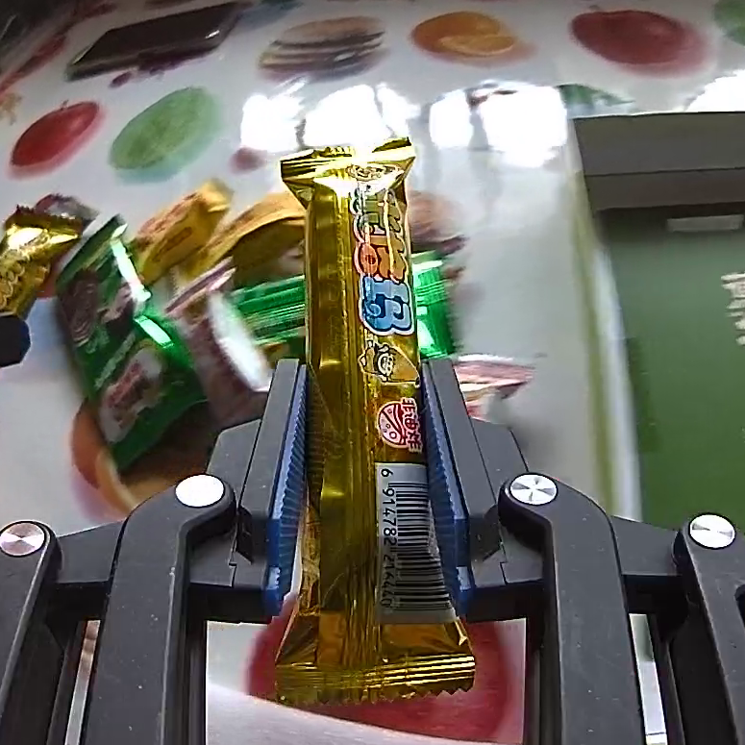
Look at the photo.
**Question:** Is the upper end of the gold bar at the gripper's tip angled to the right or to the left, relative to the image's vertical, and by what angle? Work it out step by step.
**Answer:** Ends: upper (356,140); lower (376,706)
Result: Left by 2°.

